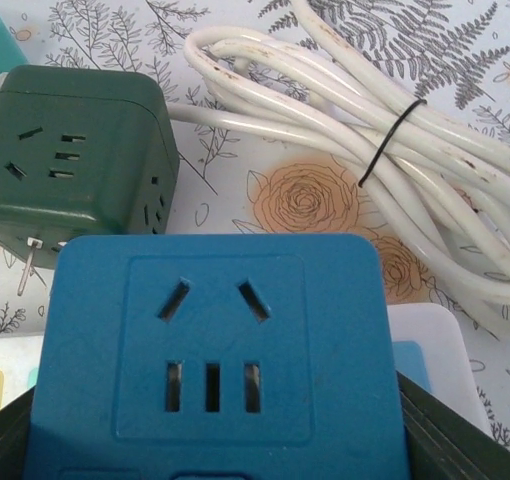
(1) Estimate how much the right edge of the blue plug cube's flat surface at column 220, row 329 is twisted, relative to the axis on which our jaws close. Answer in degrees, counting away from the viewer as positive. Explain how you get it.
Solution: Normal (right, down, forward): [0.05, -0.40, -0.91]
Line between the fingertips: [1.00, -0.01, 0.06]
Result: 0
